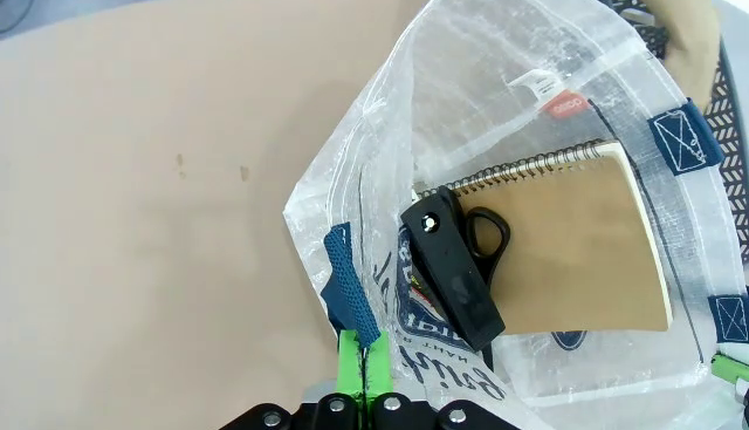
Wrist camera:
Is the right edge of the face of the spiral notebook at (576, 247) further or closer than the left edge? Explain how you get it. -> Normal (right, down, forward): [-0.68, 0.48, -0.56]
Result: Closer
